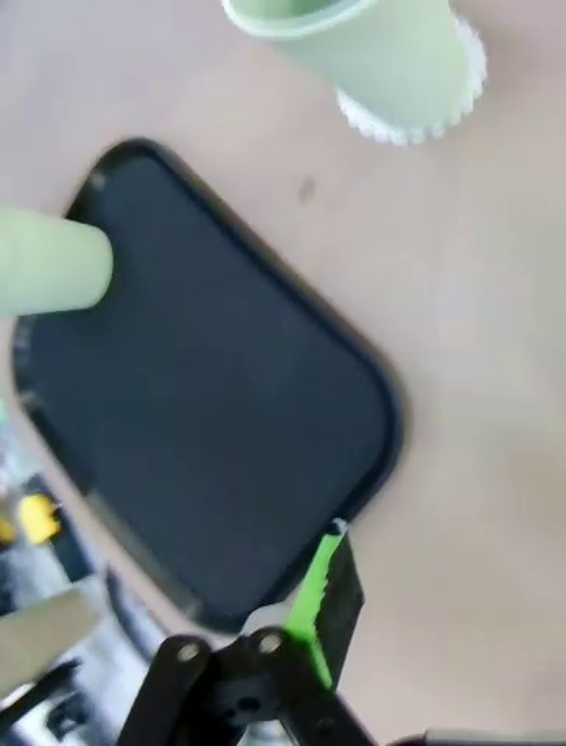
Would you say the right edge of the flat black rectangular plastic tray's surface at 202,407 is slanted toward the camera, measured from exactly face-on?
yes
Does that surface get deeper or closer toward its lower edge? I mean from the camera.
deeper
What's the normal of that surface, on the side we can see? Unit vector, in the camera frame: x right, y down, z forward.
[-0.49, 0.08, -0.87]
